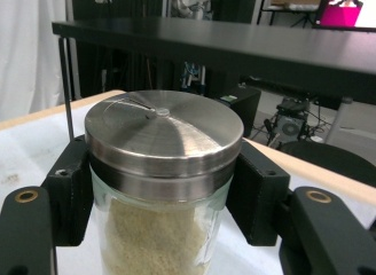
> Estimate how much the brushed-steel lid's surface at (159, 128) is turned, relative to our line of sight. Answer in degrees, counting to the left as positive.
-7
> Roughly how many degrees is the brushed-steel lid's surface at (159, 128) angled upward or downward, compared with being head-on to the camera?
62° upward
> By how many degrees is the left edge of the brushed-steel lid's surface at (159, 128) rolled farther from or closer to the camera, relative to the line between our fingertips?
0°
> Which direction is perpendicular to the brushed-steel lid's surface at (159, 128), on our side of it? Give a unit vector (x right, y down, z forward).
x=0.11, y=-0.86, z=-0.49
